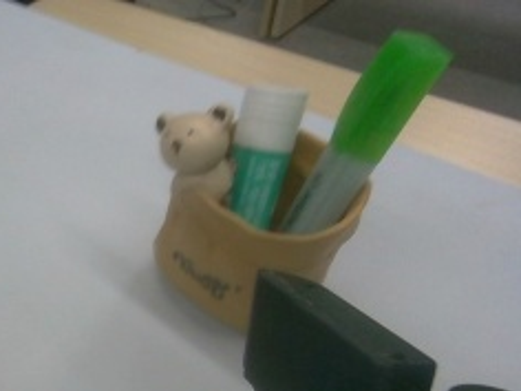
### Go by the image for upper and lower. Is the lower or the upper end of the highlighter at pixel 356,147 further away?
the lower end

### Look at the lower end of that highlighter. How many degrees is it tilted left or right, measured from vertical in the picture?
left by 32 degrees

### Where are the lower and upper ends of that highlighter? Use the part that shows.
299,239 and 426,36

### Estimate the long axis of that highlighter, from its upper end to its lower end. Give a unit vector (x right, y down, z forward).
[-0.39, 0.83, 0.40]

